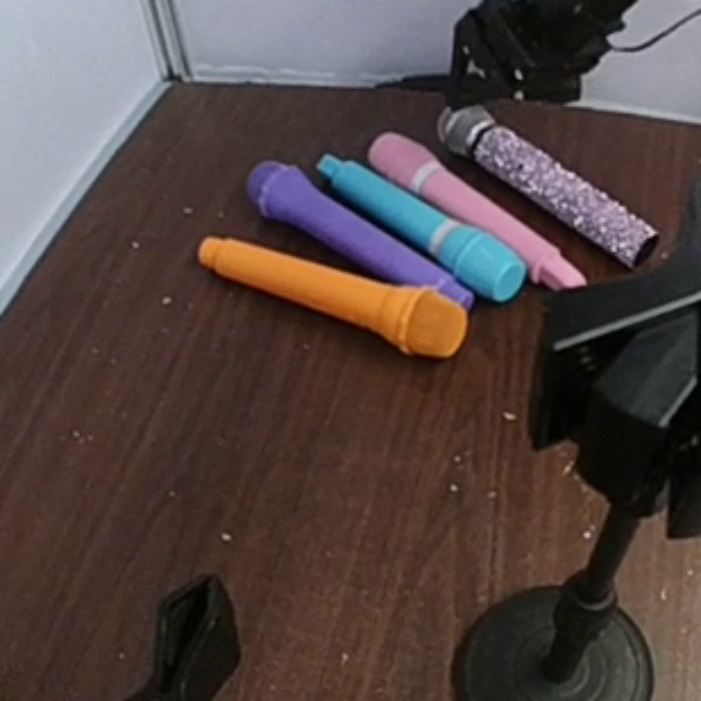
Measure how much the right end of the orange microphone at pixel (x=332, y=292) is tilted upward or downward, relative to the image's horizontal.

19 deg down

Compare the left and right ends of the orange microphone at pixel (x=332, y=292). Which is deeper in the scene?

left

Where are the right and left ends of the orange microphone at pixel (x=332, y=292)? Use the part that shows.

(x=464, y=337) and (x=199, y=248)

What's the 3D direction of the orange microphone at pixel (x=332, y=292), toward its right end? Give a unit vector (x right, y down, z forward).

[0.81, 0.30, -0.50]

